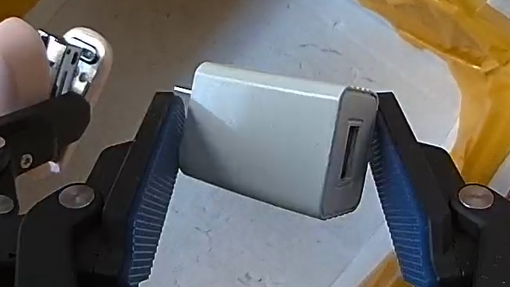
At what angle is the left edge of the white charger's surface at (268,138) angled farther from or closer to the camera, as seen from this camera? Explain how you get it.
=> Normal (right, down, forward): [-0.56, 0.10, -0.82]
Result: 32° farther
